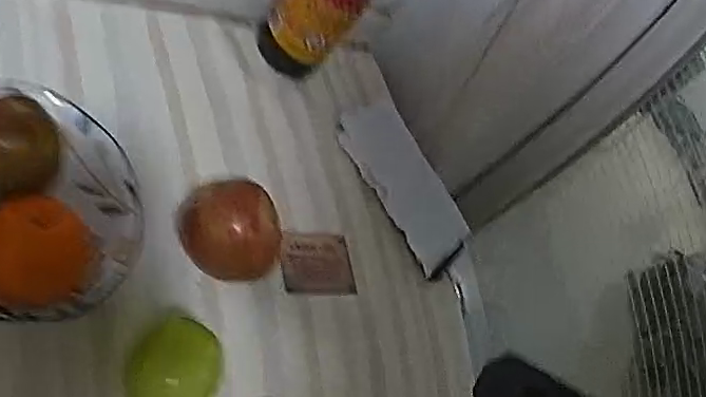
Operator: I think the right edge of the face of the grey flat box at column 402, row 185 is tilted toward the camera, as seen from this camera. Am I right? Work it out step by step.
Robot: Normal (right, down, forward): (0.61, -0.44, -0.66)
Result: no
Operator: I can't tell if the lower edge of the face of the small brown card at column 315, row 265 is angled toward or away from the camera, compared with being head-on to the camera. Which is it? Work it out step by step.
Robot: Normal (right, down, forward): (0.63, -0.46, -0.62)
Result: toward the camera
